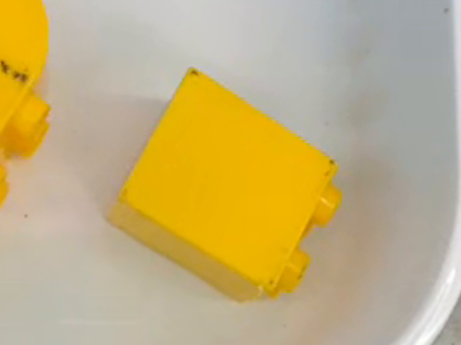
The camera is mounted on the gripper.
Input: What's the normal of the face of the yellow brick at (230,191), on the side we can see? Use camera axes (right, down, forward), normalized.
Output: x=0.18, y=-0.18, z=-0.97
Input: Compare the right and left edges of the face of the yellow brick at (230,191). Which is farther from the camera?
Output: right
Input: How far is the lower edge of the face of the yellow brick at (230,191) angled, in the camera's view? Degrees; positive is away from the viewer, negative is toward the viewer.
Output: -10
